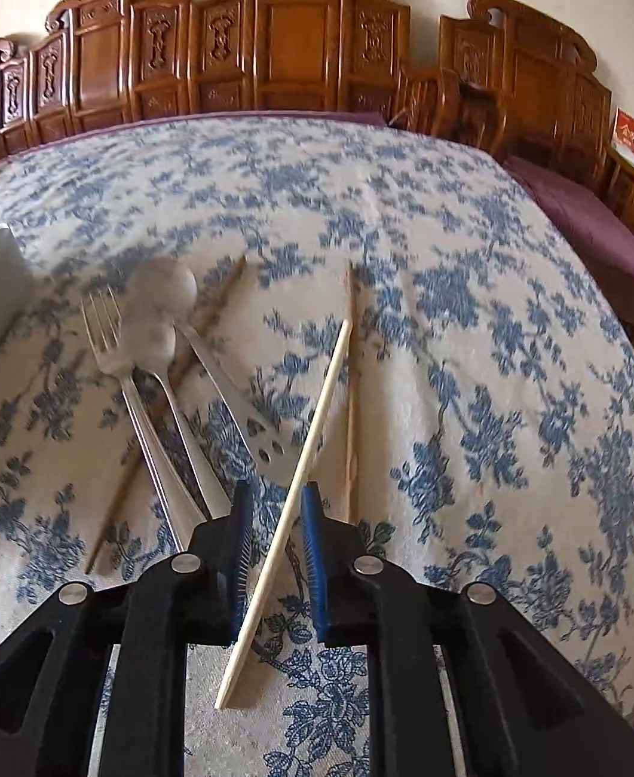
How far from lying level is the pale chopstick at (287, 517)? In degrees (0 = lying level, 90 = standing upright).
0°
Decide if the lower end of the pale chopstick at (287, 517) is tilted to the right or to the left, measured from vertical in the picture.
left
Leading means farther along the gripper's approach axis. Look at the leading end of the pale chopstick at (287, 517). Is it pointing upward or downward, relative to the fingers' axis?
up
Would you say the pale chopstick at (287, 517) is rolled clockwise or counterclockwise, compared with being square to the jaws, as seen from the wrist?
CW
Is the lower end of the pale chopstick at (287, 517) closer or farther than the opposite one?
closer
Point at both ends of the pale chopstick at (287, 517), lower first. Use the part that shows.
(217, 709) and (348, 319)
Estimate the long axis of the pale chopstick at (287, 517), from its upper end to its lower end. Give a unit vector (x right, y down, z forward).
[-0.25, 0.78, -0.57]
